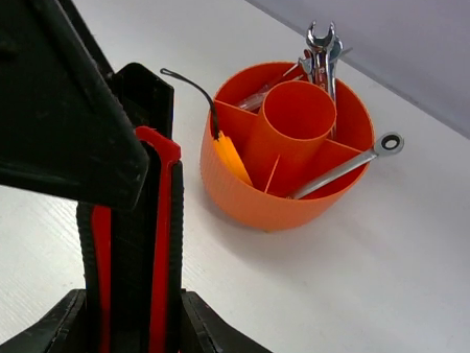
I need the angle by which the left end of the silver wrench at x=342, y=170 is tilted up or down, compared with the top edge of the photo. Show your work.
Ends: left x=290, y=198; right x=402, y=137
Result: 29° down.
